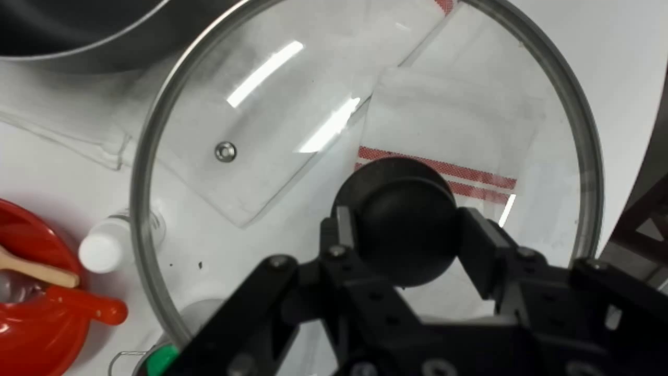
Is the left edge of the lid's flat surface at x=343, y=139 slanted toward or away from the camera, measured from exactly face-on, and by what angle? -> 5 deg toward
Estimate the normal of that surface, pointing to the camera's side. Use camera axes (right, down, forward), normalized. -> [0.06, 0.19, -0.98]
